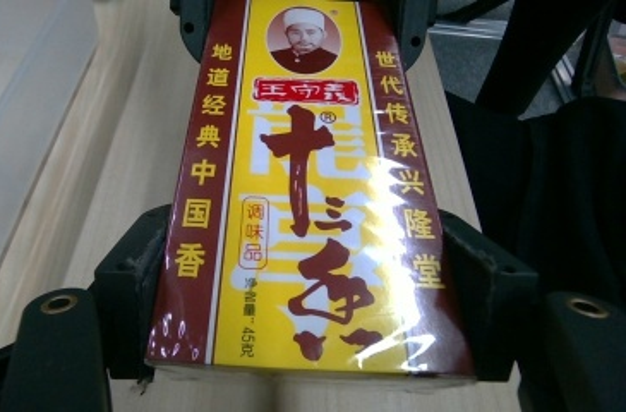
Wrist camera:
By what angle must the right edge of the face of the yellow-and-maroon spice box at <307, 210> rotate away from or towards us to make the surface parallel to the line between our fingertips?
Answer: turn it towards us by 1°
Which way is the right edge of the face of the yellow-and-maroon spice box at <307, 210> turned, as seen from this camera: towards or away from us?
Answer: away
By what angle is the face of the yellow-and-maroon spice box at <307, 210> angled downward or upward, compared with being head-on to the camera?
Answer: up by 29°
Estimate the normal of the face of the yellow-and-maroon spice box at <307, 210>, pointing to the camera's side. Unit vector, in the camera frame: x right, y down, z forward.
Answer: [0.15, -0.48, -0.86]
